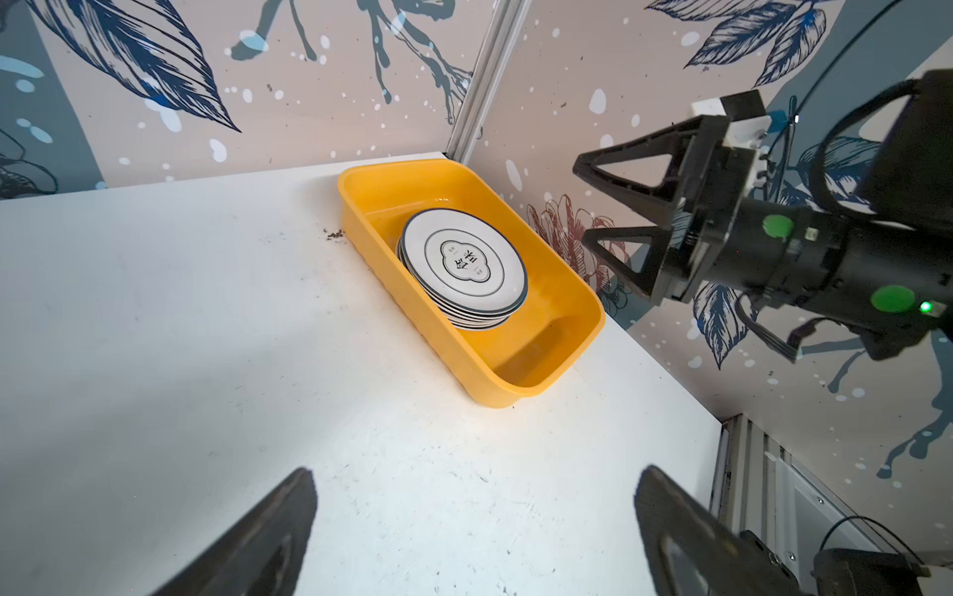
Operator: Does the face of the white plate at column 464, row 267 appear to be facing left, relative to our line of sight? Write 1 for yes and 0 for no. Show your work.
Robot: Normal (right, down, forward): x=0.39, y=-0.61, z=-0.69
Result: 0
